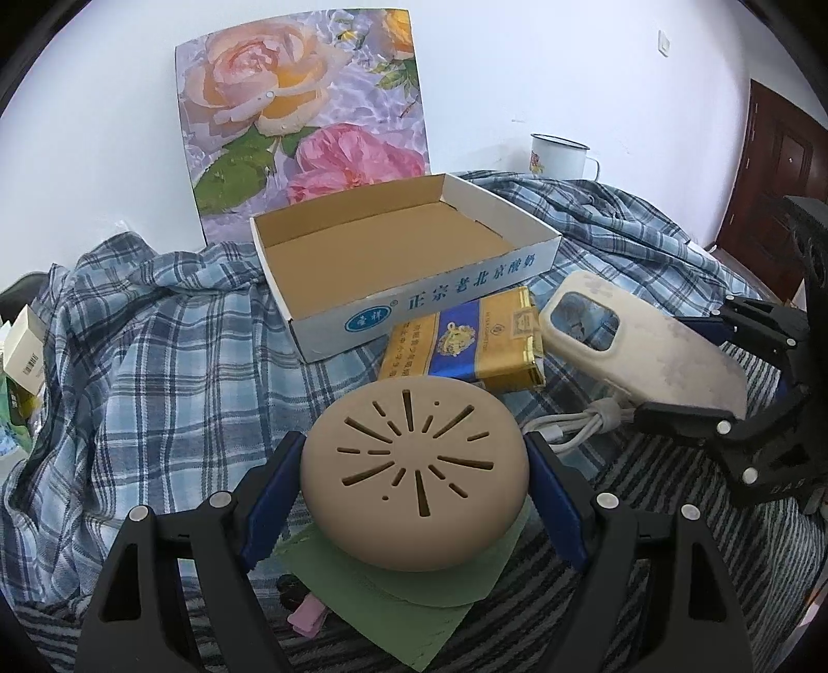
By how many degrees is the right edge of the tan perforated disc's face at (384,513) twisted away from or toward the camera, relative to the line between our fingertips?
0°.

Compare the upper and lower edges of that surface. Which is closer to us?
Lower.

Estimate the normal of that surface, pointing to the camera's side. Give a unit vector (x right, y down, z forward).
x=0.00, y=-0.84, z=-0.54

